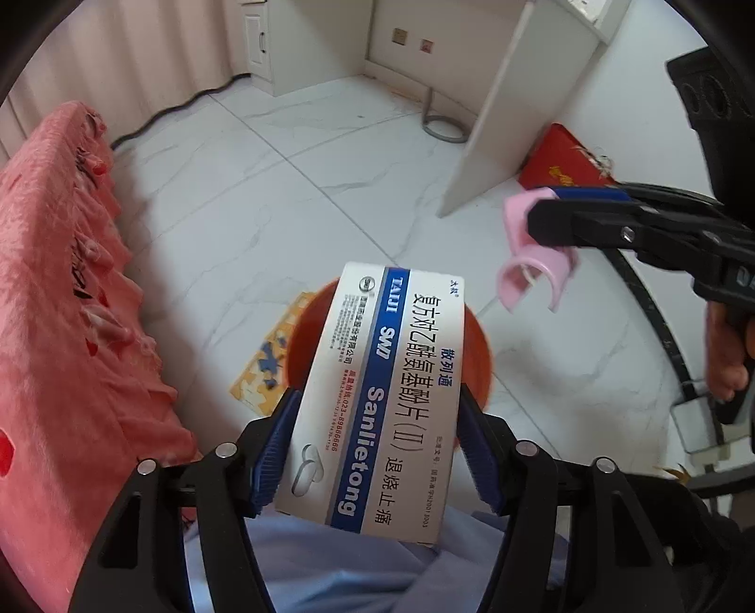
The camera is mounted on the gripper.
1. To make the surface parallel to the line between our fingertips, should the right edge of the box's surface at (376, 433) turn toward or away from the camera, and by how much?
Turn it 2° away from the camera
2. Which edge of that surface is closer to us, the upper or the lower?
Lower
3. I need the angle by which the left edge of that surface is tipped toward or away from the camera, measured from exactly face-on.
1° away
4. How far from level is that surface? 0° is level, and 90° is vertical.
14°
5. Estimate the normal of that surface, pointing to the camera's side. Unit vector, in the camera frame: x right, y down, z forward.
[-0.01, -0.59, -0.81]
